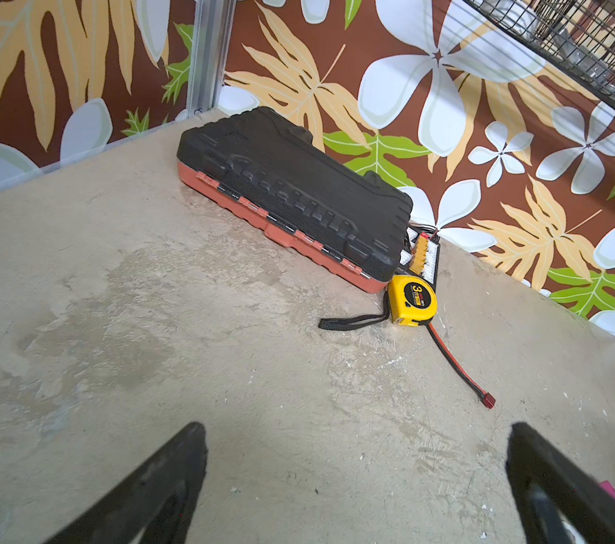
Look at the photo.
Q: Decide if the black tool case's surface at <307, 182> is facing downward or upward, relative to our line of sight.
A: up
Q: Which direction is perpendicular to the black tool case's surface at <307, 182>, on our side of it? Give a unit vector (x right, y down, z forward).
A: (0.34, -0.68, -0.65)
